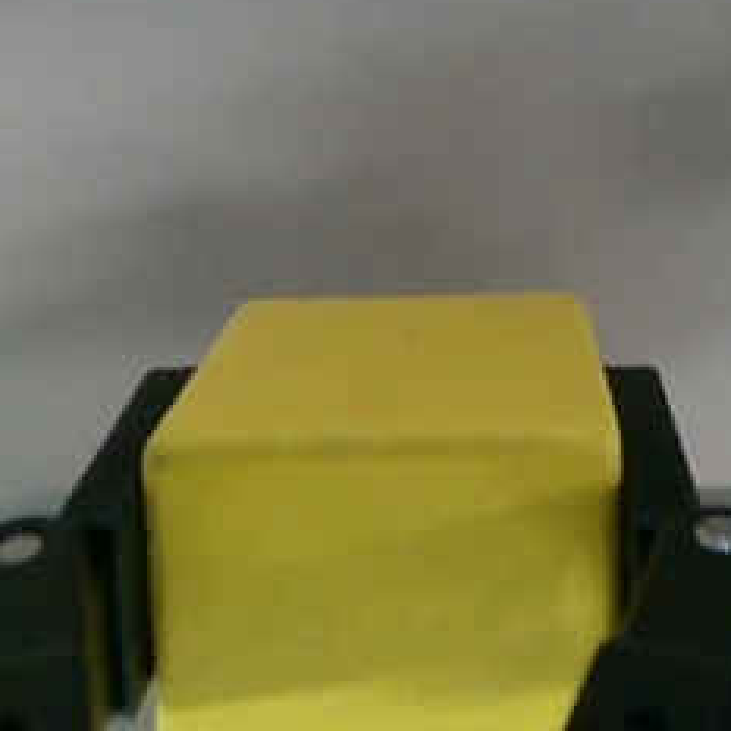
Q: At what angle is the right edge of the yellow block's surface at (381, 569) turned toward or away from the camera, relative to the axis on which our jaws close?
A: 2° toward
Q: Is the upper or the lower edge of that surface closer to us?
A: upper
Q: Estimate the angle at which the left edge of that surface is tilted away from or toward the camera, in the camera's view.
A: 6° away
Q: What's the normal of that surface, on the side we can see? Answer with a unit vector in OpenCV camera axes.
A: x=-0.11, y=0.32, z=-0.94
